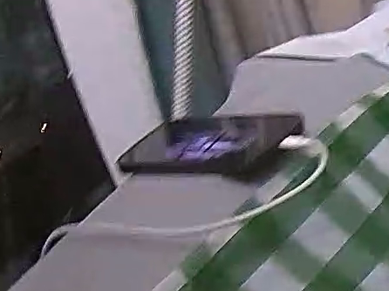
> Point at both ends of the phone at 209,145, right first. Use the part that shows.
303,136 and 117,156
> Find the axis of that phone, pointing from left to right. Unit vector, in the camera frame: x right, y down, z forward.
[0.80, -0.06, -0.60]
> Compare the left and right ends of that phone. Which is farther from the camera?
left
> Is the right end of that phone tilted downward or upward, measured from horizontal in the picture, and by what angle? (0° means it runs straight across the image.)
up by 6 degrees
